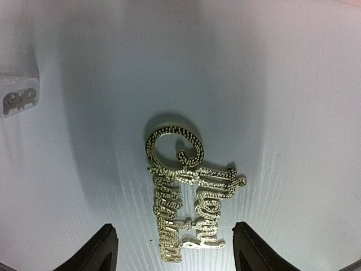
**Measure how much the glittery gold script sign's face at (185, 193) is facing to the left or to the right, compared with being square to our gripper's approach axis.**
2 degrees left

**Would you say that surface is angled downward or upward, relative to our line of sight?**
down

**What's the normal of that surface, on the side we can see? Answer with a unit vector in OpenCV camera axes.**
(-0.01, 0.30, -0.95)

